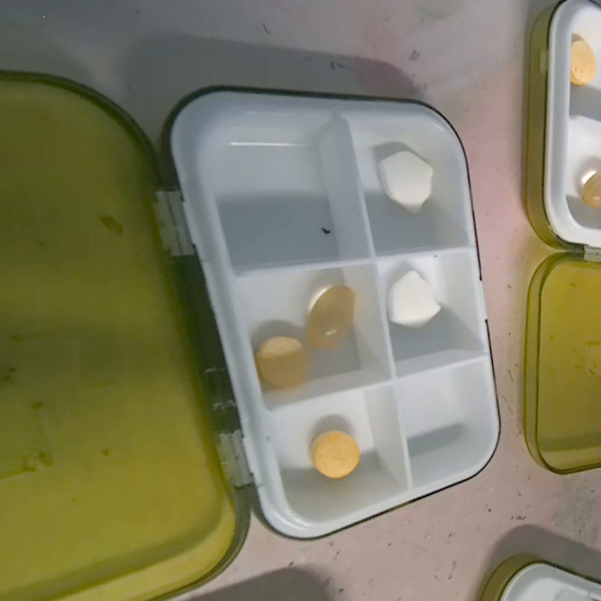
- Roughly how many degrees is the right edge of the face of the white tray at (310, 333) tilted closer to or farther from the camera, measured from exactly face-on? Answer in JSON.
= {"direction": "farther", "degrees": 14}
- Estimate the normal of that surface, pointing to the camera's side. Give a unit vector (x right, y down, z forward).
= (0.22, 0.06, -0.97)
